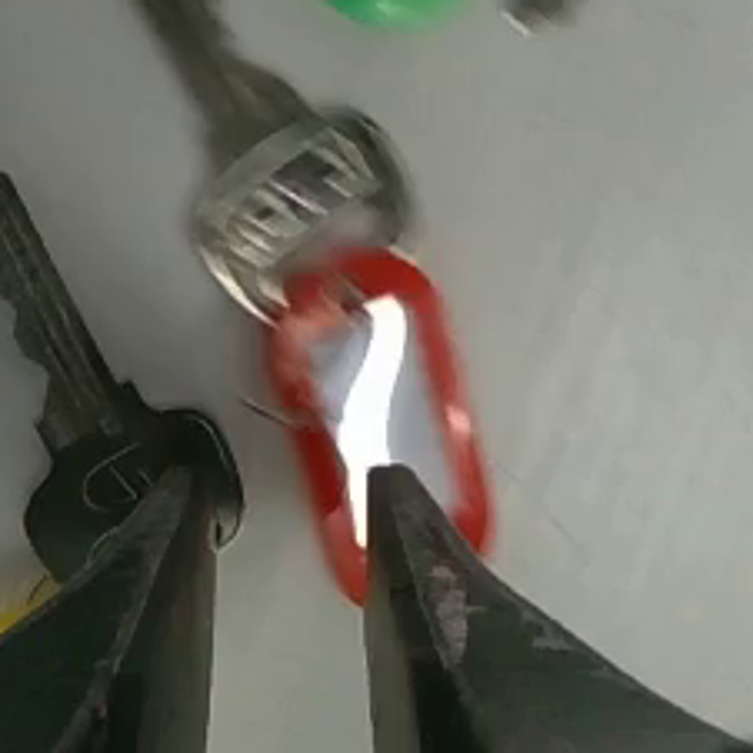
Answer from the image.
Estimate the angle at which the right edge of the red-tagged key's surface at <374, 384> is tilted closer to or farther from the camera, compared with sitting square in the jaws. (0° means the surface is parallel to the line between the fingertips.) 19 degrees farther from the camera
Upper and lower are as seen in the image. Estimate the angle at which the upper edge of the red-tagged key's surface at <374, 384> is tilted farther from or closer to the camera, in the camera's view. 19 degrees closer to the camera
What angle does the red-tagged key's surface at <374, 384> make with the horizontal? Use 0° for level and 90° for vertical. 1 degree
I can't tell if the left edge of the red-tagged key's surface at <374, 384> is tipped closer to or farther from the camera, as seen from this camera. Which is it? closer to the camera
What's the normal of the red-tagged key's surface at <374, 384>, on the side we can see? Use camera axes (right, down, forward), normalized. x=0.38, y=0.30, z=-0.88
